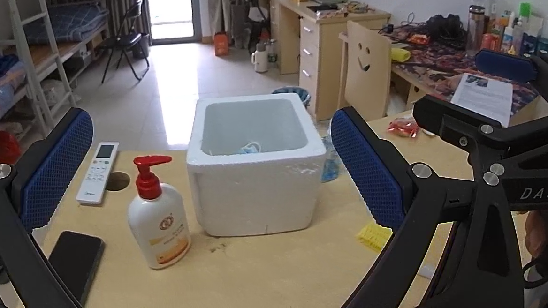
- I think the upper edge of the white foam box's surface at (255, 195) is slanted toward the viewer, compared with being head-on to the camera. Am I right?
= Yes
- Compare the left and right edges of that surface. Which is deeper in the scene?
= The right edge
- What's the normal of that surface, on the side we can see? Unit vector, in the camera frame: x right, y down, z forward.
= [0.17, 0.63, -0.76]
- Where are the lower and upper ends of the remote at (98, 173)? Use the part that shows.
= (85, 206) and (111, 139)
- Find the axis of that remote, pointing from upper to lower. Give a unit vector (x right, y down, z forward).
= [0.25, 0.62, -0.74]
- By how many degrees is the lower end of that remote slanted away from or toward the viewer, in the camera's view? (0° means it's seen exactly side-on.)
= Toward the viewer by 44°
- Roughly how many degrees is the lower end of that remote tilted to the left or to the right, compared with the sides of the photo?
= To the left by 21°
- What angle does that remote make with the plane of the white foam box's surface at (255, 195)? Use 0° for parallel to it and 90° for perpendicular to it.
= 85°
